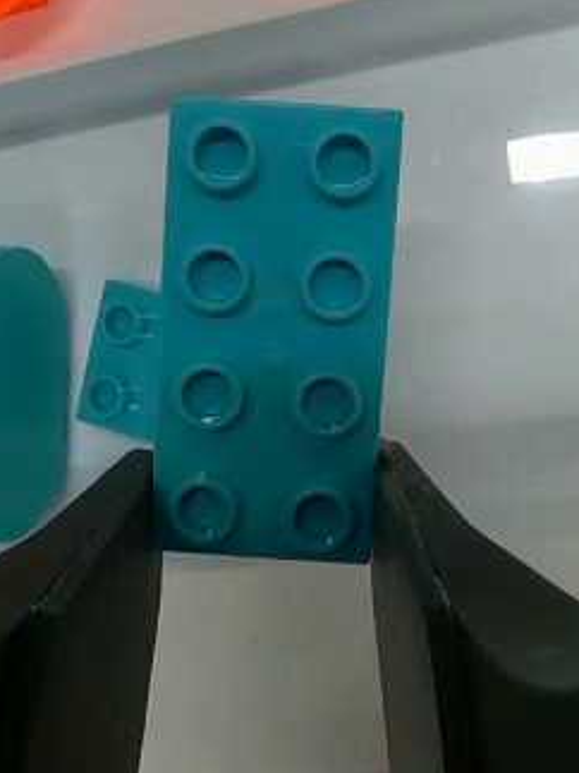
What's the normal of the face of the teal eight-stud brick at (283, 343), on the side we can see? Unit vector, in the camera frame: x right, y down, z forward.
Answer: (-0.01, 0.16, -0.99)
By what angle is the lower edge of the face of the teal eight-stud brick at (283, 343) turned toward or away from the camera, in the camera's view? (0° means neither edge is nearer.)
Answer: away from the camera by 7 degrees
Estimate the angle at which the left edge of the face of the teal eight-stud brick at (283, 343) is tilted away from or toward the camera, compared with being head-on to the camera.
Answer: away from the camera by 1 degree
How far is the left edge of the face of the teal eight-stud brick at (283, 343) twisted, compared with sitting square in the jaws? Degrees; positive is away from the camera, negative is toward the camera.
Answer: -1
